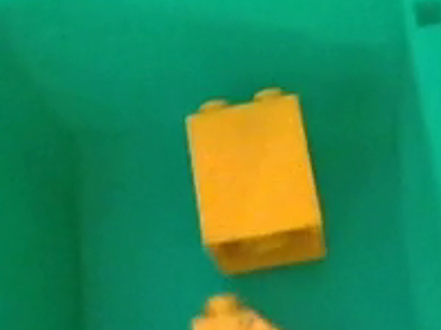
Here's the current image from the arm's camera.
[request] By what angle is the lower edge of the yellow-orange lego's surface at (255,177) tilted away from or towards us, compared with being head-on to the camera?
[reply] 21° towards
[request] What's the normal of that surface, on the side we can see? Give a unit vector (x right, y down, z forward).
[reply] x=-0.16, y=-0.36, z=-0.92
